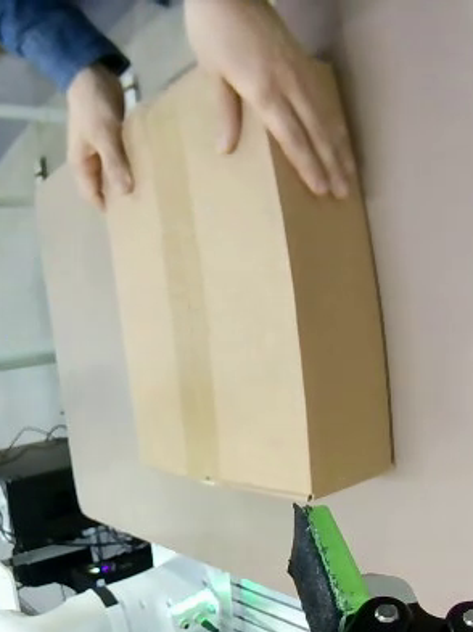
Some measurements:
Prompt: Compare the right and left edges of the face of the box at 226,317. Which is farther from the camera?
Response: The left edge.

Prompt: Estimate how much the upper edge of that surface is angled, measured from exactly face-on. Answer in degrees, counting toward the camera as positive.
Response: 8

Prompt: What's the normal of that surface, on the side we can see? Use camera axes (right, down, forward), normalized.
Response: x=-0.76, y=0.08, z=-0.65

